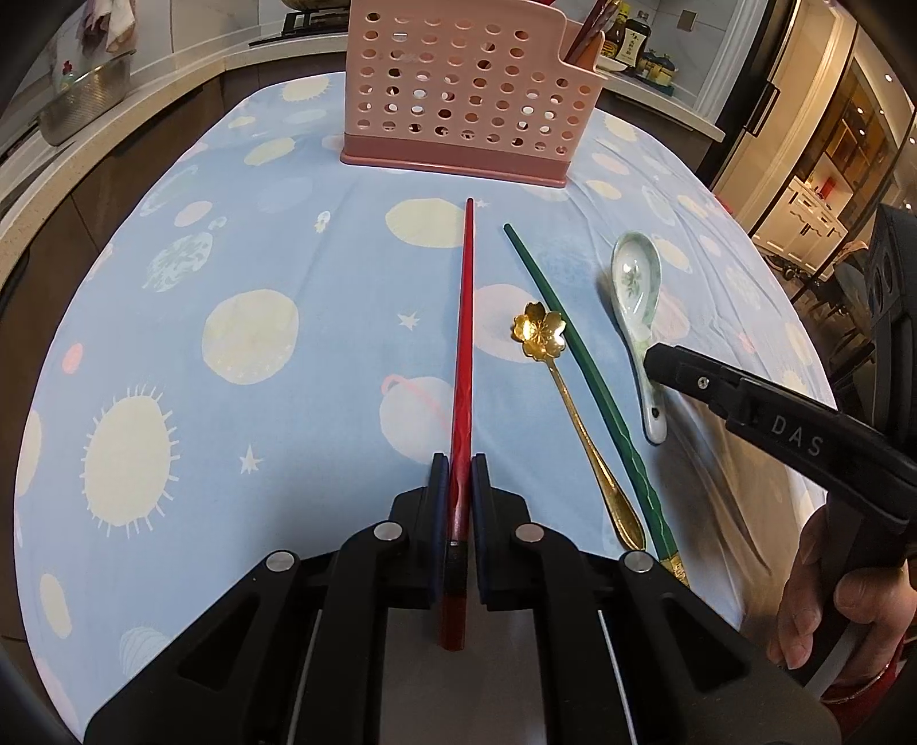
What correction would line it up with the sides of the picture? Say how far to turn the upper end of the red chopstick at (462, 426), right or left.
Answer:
turn it left by 2 degrees
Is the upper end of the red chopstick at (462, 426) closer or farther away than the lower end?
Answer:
farther away
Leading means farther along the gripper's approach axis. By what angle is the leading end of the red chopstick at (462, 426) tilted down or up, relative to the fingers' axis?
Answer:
up by 42 degrees
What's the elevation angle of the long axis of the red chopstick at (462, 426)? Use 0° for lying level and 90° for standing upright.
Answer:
2 degrees
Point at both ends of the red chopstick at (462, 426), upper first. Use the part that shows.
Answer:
(469, 198) and (453, 650)
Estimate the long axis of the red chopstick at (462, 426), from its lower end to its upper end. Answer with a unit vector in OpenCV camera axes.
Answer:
[0.04, -0.84, 0.55]
